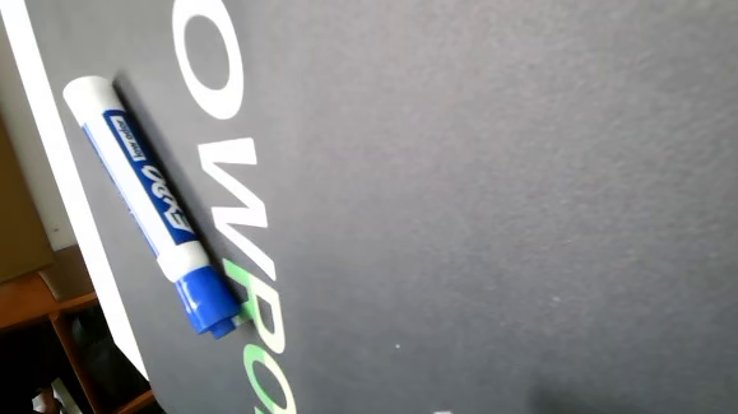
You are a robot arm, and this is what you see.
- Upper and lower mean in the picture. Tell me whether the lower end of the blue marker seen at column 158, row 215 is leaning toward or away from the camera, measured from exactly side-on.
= toward the camera
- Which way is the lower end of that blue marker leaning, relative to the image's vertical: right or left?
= right
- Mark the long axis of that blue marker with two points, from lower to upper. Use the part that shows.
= column 226, row 334 and column 82, row 77
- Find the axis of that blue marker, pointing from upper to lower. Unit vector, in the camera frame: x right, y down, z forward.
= (0.50, 0.85, -0.13)
